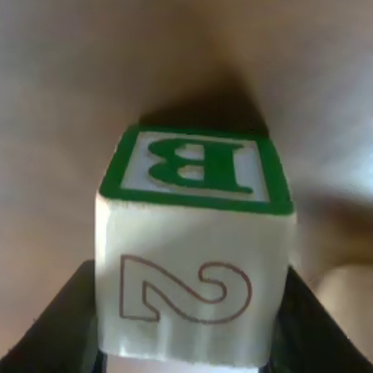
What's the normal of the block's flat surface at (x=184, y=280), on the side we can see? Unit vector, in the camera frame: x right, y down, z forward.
(-0.02, 0.44, -0.90)

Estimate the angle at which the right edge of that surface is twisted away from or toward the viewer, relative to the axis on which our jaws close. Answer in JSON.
{"direction": "toward", "degrees": 1}

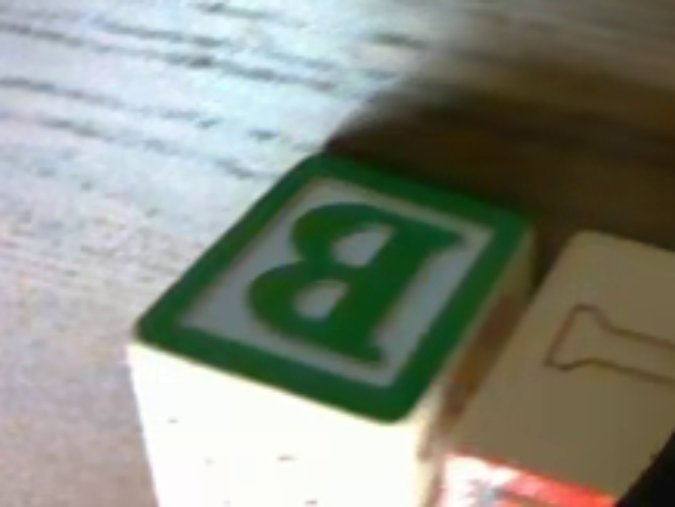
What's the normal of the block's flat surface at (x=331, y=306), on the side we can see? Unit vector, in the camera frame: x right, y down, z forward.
(-0.14, -0.66, -0.74)

